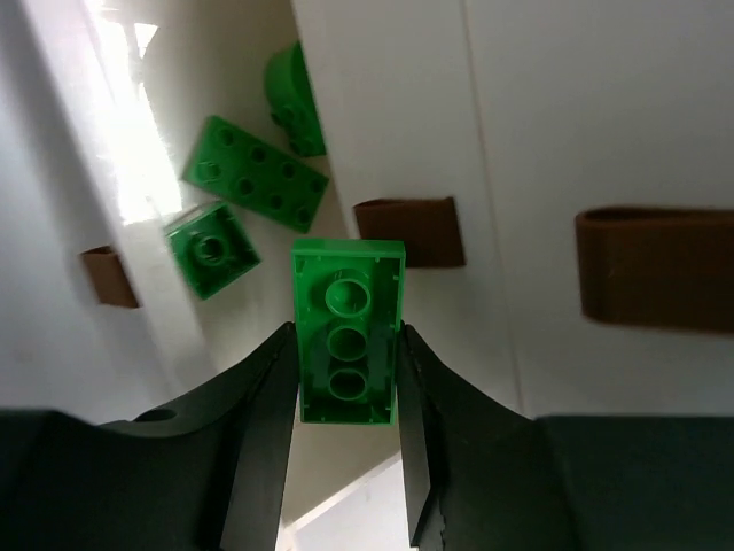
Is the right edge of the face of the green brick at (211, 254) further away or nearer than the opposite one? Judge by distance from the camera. further away
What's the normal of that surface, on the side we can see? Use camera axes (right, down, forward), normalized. x=0.58, y=0.03, z=-0.82
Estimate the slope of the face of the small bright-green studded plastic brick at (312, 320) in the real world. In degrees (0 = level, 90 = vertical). 33°
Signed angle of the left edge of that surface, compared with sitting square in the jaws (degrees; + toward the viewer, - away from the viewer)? 1
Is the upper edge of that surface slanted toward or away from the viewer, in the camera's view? toward the viewer
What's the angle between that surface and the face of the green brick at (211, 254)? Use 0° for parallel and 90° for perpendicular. 39°
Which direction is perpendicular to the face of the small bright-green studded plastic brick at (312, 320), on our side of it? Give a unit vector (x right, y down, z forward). x=0.01, y=0.37, z=-0.93
